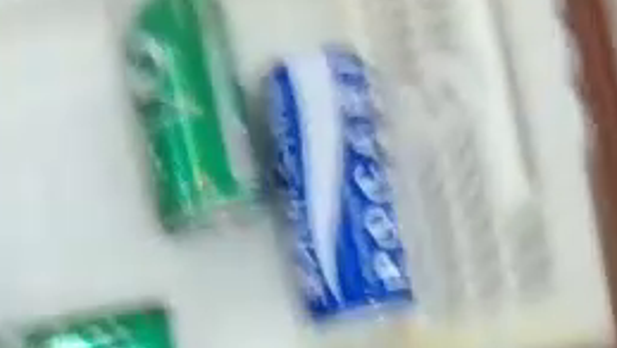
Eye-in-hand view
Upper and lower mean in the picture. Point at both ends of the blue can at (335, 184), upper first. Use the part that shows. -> (308, 52) and (363, 316)
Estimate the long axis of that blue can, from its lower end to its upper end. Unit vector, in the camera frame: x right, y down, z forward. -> [-0.20, -0.95, 0.22]
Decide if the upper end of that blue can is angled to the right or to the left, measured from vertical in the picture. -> left
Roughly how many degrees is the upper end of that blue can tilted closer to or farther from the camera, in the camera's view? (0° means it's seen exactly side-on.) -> farther by 12°
